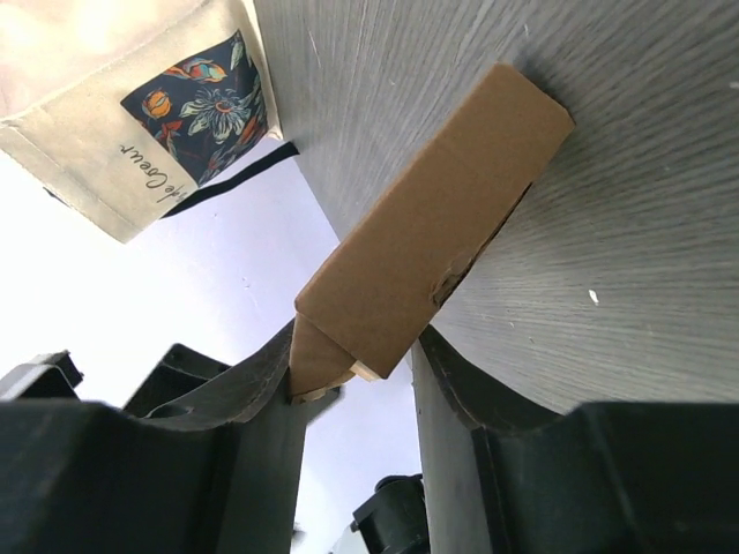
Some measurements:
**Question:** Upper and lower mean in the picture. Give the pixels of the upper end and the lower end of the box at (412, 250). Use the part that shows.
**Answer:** (541, 90) and (293, 397)

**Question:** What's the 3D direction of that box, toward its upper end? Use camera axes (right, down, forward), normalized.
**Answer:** [0.63, -0.77, 0.07]

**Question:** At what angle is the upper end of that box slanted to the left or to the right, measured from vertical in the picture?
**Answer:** 39° right

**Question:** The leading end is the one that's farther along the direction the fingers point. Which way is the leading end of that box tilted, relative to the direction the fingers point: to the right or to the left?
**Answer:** right

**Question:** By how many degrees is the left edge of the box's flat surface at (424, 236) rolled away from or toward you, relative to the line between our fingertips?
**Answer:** 1° toward

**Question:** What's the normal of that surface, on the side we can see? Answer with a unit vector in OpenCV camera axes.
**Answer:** [0.02, -0.06, -1.00]

